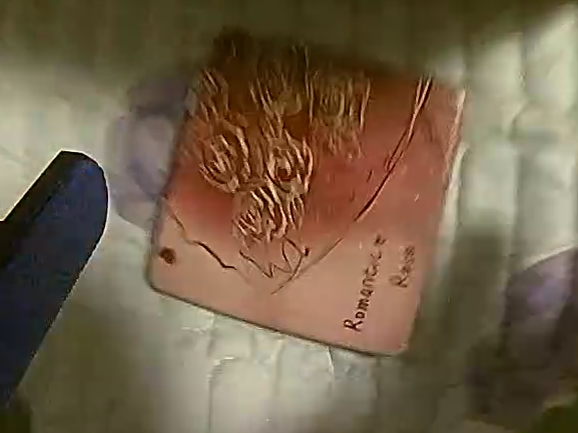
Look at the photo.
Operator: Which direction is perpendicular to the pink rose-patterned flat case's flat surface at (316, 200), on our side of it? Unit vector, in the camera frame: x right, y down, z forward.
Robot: x=-0.16, y=0.04, z=-0.99
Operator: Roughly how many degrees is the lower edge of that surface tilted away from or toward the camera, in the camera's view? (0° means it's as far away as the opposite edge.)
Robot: 1 deg away
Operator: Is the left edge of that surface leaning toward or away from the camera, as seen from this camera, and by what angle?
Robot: 7 deg away
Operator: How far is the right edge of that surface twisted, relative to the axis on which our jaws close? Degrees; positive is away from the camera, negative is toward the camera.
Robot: -2
